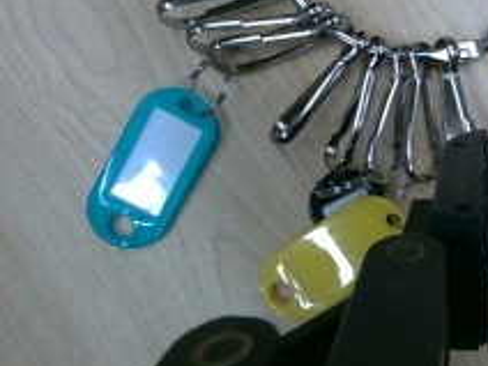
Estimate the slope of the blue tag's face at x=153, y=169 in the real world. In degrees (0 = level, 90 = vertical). 3 deg.
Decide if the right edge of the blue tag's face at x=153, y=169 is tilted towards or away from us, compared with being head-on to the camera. Towards.
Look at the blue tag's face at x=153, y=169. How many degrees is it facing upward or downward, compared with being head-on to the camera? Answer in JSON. {"direction": "down", "degrees": 10}
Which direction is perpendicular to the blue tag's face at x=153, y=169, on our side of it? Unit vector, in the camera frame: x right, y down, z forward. x=-0.34, y=0.19, z=-0.92
